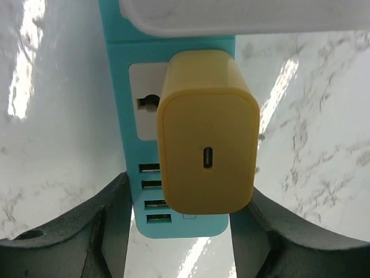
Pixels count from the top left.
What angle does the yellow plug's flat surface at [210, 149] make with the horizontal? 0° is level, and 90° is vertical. 14°
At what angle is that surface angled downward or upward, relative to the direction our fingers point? upward by 22°
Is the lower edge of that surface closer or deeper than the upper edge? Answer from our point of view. deeper
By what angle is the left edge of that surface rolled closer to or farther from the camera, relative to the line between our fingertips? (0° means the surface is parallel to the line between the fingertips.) 0°
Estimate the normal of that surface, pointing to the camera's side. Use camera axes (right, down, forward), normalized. x=0.01, y=0.46, z=-0.89
